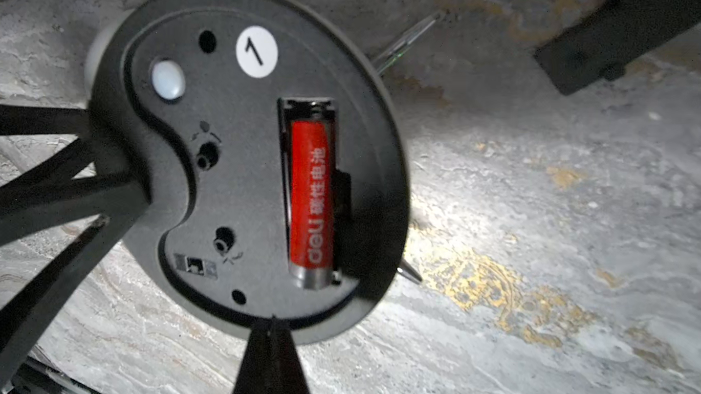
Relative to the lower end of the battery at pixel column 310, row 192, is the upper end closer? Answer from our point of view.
Yes
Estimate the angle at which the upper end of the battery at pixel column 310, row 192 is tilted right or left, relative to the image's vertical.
Right by 1°
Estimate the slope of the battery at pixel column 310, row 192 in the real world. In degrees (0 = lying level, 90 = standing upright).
9°
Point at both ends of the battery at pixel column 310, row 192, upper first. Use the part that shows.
column 312, row 100 and column 308, row 289
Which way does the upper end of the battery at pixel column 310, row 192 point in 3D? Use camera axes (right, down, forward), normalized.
x=0.05, y=-0.95, z=-0.30
